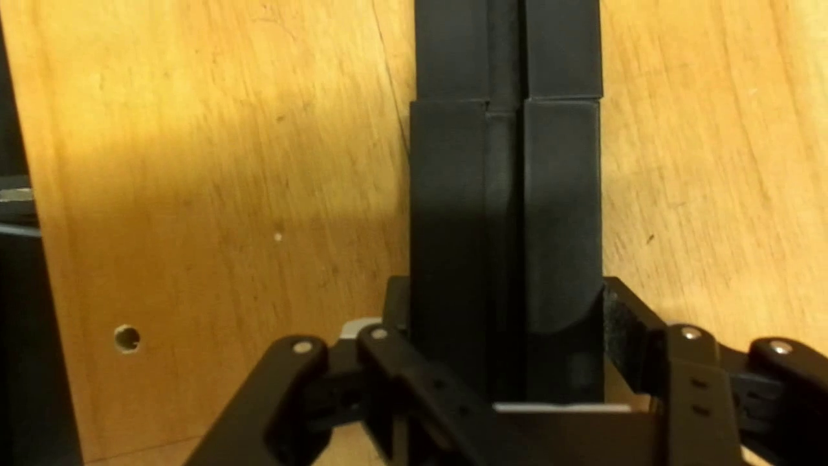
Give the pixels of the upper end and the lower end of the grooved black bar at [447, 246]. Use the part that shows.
[447, 100] and [447, 395]
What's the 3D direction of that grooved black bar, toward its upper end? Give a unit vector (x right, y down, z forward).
x=0.01, y=-0.99, z=0.10
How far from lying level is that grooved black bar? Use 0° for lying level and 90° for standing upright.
3 degrees
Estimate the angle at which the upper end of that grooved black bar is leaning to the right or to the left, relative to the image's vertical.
0 degrees
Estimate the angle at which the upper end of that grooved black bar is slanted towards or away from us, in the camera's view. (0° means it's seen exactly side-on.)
Away from us by 5 degrees
